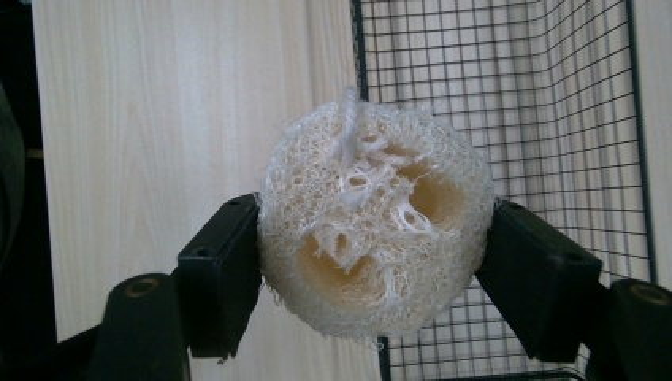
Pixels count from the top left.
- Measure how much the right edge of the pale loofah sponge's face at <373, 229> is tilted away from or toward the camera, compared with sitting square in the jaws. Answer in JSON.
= {"direction": "away", "degrees": 1}
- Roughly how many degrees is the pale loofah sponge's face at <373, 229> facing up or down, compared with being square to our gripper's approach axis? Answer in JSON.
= {"direction": "up", "degrees": 4}
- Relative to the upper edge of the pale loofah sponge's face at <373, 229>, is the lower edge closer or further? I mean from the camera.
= further
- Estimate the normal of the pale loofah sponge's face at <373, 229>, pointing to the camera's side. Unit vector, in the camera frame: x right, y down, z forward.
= (0.02, 0.24, -0.97)
